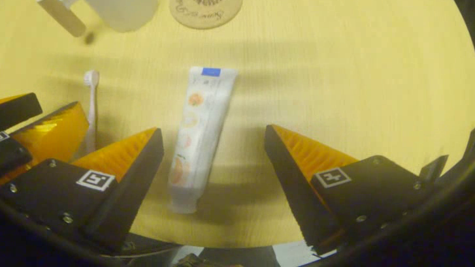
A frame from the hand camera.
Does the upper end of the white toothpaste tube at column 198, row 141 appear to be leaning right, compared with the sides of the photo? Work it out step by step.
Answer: Ends: upper column 217, row 65; lower column 178, row 213
Result: yep
